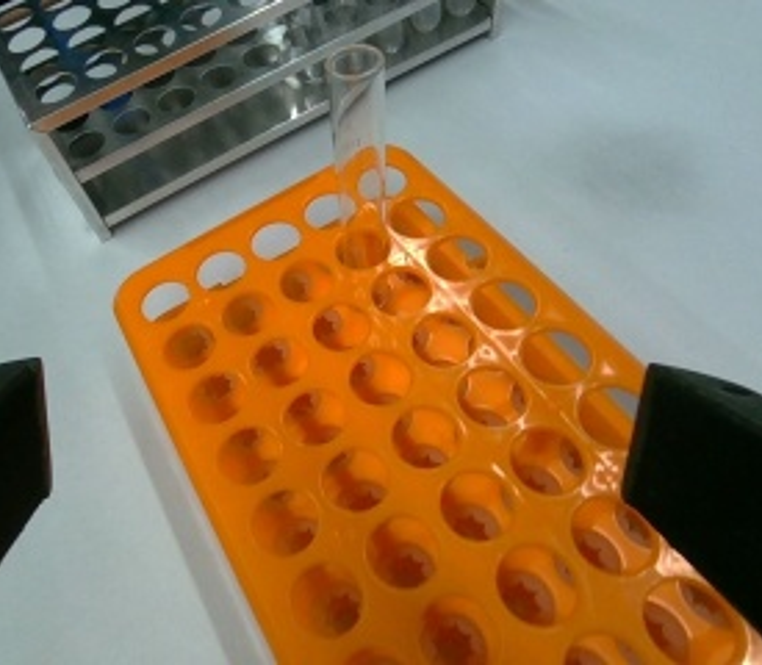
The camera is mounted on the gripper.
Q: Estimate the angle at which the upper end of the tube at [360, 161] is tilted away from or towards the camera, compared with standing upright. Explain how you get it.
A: Ends: upper [354, 45]; lower [366, 267]
Axis, lower to upper (right, down, forward): x=-0.01, y=-0.50, z=-0.87
Up: x=-0.04, y=-0.52, z=-0.85
Result: 2 degrees towards
